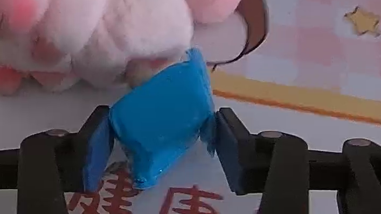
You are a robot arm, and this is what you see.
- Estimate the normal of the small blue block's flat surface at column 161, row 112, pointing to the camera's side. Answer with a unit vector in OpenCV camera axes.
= x=0.01, y=-0.27, z=-0.96
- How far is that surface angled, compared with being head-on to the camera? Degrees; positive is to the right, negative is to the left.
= -4
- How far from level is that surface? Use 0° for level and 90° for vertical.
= 16°.
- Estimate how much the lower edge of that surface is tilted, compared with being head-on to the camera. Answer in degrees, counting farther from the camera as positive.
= -15
